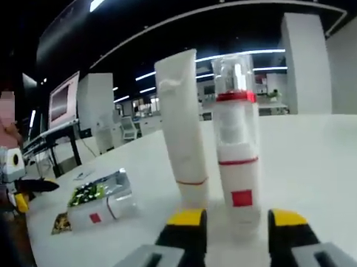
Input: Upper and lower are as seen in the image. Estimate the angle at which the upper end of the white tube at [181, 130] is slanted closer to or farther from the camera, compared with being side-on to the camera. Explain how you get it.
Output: Ends: upper [173, 51]; lower [198, 208]
Axis, lower to upper (right, down, forward): x=-0.18, y=-0.98, z=-0.11
Result: 7 degrees closer
